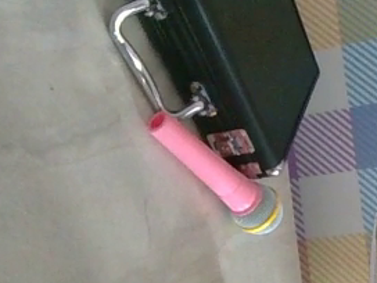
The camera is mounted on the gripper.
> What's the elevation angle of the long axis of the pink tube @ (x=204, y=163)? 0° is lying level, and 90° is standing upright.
8°
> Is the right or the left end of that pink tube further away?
right
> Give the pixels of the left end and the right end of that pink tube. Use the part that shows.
(x=152, y=117) and (x=254, y=207)
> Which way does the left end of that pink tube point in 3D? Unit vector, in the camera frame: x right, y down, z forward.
(-0.63, -0.59, -0.51)
